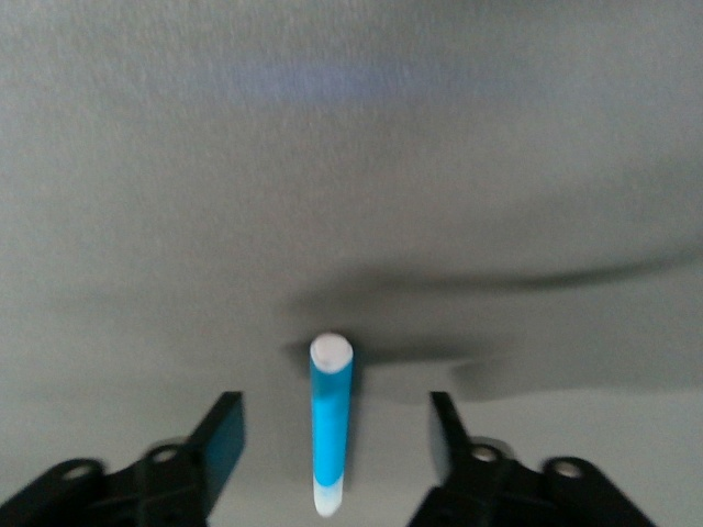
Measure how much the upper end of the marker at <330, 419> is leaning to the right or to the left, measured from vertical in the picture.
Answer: Right by 1 deg.
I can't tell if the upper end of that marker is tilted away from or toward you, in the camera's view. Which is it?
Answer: Toward.
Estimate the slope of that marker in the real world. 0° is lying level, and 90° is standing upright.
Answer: 0 deg.
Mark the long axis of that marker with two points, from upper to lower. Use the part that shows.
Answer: <332, 333> and <328, 517>
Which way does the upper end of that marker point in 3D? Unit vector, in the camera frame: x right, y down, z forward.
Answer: (0.04, -0.78, -0.62)
